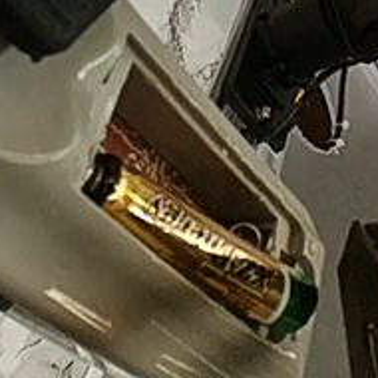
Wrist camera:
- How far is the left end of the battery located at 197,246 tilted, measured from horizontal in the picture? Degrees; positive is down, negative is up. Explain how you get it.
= Ends: left 88,167; right 309,321
Result: -35
